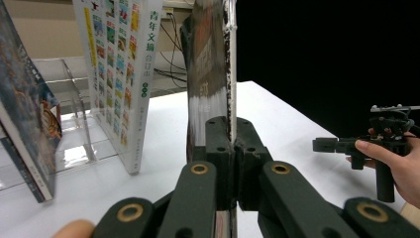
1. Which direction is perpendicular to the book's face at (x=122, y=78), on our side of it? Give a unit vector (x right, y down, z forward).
(-0.71, 0.18, -0.68)
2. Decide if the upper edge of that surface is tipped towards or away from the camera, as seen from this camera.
Towards the camera.
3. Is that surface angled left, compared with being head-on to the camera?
Yes.
